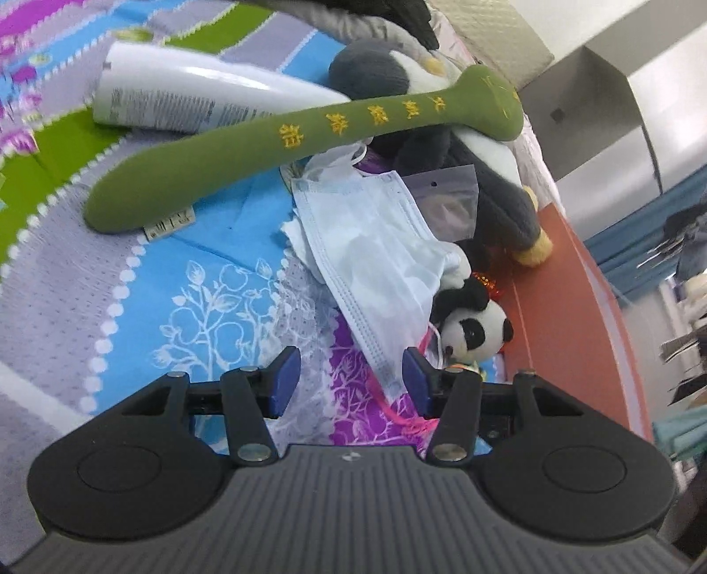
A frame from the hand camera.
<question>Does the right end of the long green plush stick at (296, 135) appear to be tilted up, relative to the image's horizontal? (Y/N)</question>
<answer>Y</answer>
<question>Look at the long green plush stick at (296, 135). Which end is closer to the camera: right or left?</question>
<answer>Left.</answer>
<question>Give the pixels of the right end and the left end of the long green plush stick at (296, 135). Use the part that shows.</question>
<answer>(520, 99) and (85, 219)</answer>
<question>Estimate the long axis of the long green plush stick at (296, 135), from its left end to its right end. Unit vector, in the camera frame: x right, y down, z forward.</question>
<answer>x=0.75, y=-0.46, z=0.48</answer>
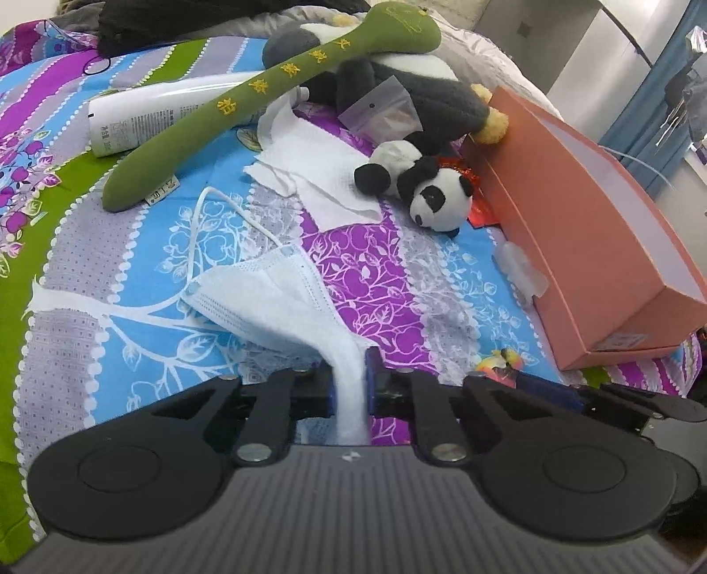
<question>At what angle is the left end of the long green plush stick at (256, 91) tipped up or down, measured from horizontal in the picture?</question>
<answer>Down by 31°.</answer>
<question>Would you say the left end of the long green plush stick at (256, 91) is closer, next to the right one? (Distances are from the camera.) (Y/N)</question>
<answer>Y</answer>
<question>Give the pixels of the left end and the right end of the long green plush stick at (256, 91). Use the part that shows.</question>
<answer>(104, 208) and (432, 15)</answer>
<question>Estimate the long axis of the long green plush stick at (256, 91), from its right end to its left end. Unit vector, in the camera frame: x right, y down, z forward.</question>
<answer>x=-0.63, y=0.70, z=-0.33</answer>
